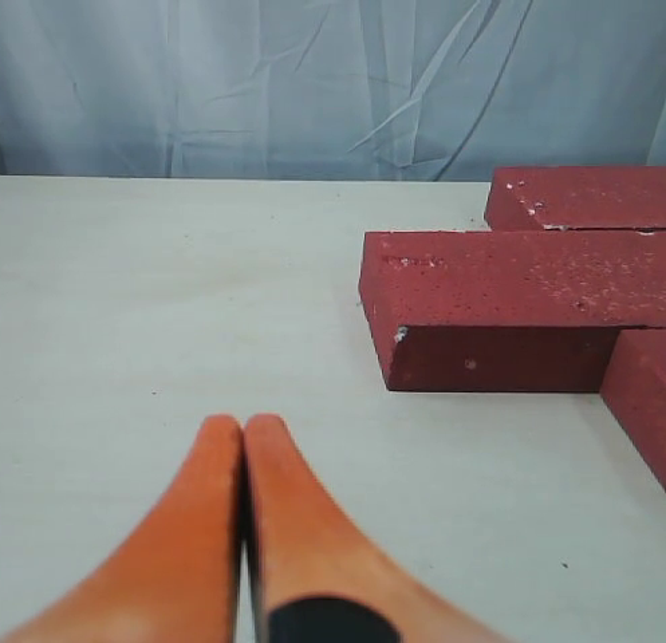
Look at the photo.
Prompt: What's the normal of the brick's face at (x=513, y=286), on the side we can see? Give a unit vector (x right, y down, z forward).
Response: x=0.08, y=-0.81, z=-0.57

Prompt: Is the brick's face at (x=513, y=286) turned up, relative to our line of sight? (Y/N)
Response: Y

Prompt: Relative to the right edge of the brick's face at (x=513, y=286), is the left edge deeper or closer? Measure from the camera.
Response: closer

